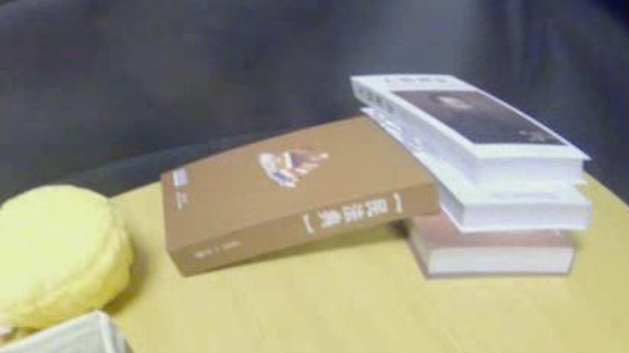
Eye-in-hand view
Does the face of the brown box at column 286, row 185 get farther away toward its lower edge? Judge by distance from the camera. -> No
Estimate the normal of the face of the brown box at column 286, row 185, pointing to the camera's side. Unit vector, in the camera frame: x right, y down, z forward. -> [-0.22, -0.83, -0.52]
